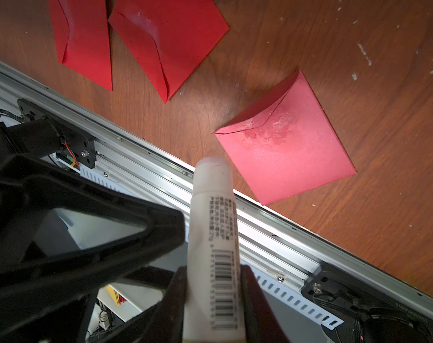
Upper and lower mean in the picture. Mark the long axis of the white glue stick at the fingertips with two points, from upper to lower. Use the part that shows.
213,157 and 213,342
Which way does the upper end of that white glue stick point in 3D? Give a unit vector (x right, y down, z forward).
(-0.01, -0.84, 0.55)
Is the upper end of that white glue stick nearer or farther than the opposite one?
farther
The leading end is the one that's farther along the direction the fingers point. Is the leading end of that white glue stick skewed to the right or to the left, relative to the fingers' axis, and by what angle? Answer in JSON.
{"direction": "left", "degrees": 2}
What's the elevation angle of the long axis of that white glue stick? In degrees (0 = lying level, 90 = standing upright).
55°
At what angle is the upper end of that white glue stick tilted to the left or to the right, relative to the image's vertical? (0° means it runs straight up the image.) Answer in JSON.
{"direction": "none", "degrees": 0}
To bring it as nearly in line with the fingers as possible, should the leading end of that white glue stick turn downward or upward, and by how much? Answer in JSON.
{"turn": "down", "degrees": 30}
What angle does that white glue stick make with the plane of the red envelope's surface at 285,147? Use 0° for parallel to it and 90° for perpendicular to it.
55°
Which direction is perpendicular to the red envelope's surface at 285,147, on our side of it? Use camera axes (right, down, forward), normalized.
(-0.41, 0.48, -0.77)
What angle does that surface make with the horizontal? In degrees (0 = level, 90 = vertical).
0°
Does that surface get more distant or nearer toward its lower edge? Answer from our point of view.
more distant
